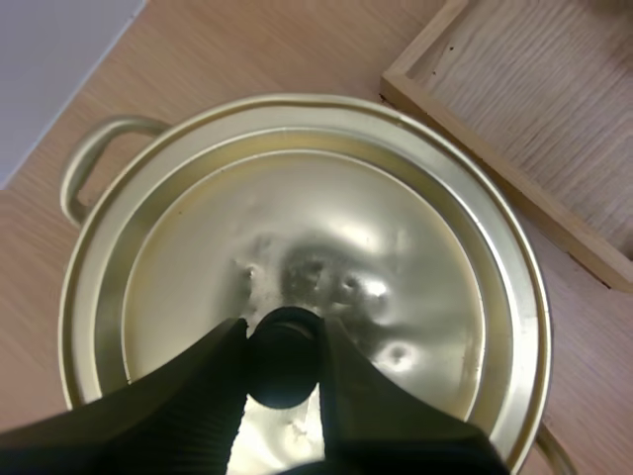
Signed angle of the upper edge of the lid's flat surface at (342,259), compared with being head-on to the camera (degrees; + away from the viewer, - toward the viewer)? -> -4
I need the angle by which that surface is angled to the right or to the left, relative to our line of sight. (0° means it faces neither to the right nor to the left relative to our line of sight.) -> 2 deg to the left
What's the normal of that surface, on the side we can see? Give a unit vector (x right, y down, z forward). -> [-0.11, 0.01, -0.99]
